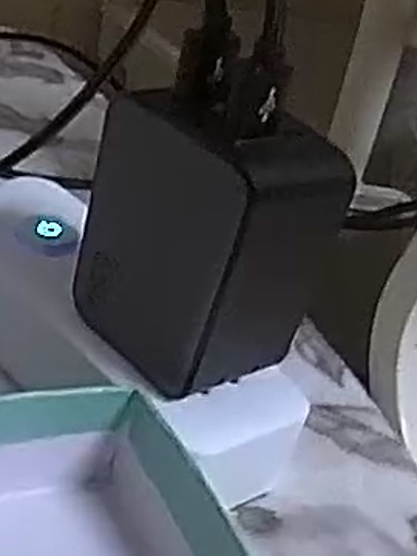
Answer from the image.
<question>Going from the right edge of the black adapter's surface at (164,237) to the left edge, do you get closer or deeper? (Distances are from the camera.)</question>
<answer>Deeper</answer>
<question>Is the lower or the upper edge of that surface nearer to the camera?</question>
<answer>Upper</answer>
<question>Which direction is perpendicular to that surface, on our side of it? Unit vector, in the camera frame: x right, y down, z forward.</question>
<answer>[-0.66, 0.24, -0.71]</answer>
